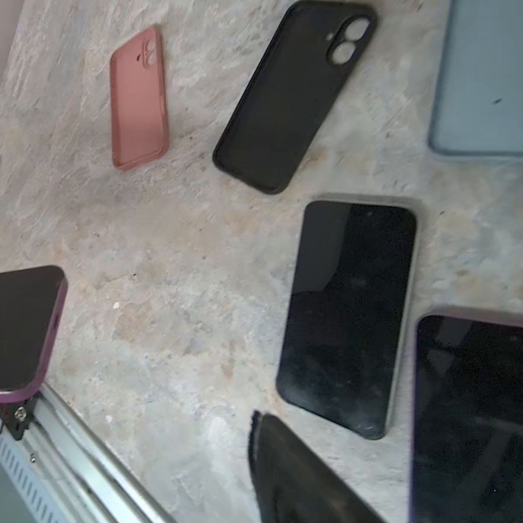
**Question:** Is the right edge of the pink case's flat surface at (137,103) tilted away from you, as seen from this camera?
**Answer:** No

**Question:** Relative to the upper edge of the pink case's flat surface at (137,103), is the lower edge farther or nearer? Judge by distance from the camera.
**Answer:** Nearer

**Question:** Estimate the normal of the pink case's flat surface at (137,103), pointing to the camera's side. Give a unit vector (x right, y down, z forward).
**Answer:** x=-0.39, y=-0.09, z=-0.92

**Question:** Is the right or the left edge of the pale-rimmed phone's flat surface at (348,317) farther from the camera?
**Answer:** The left edge

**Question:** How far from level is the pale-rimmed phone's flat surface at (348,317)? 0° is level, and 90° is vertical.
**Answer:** 2°

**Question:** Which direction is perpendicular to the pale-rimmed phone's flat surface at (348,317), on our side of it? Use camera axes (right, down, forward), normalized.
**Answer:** x=-0.40, y=-0.07, z=-0.92

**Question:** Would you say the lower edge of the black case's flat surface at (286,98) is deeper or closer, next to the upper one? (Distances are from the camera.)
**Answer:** Closer

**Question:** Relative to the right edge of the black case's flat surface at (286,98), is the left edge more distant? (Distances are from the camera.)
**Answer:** Yes

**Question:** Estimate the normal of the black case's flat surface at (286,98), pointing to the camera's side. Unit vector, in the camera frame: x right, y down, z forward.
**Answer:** x=-0.39, y=-0.09, z=-0.92

